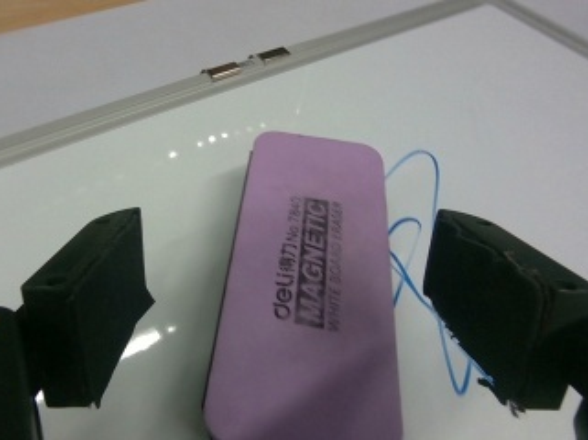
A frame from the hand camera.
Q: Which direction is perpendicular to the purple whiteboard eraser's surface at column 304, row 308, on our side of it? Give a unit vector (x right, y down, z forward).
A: [0.16, -0.57, -0.81]
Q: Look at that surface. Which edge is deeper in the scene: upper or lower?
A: upper
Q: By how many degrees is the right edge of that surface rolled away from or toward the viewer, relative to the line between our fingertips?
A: 4° away
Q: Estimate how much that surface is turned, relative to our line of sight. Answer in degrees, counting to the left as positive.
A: -11
